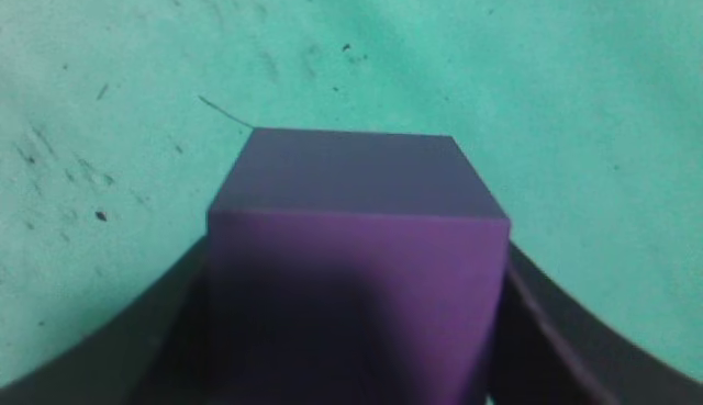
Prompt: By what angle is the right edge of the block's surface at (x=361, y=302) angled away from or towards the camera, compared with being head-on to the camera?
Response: 7° away from the camera

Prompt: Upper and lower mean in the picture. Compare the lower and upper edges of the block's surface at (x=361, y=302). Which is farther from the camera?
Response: The lower edge

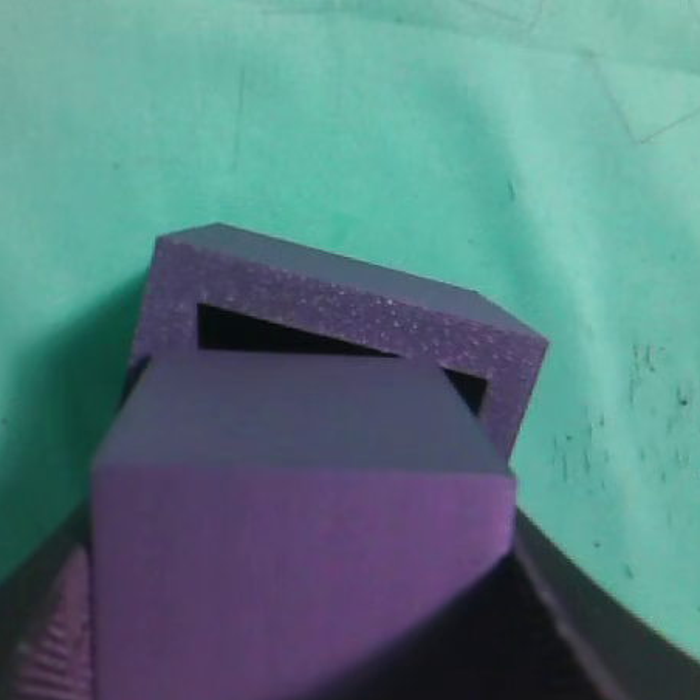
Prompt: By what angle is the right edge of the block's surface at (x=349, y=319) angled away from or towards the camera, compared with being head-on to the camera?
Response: 0°

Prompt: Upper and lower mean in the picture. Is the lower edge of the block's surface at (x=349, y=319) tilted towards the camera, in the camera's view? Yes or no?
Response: No

